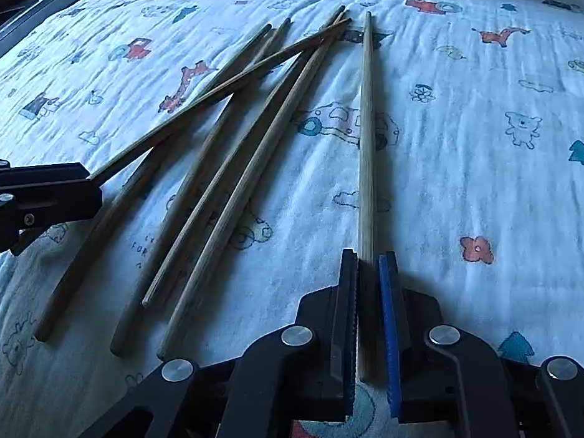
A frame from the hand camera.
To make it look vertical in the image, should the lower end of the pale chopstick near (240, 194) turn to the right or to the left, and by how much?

turn it to the right by 28 degrees

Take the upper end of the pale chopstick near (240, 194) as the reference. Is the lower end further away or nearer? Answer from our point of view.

nearer

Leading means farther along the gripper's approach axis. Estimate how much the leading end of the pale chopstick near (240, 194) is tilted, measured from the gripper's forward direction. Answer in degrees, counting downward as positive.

-32

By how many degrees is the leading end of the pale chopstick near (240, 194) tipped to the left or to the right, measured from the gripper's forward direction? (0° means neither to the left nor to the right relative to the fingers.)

to the right by 15 degrees

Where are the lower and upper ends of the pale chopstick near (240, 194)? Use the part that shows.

(162, 359) and (333, 36)

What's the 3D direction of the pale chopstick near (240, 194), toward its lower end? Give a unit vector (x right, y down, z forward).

[-0.33, 0.79, -0.51]

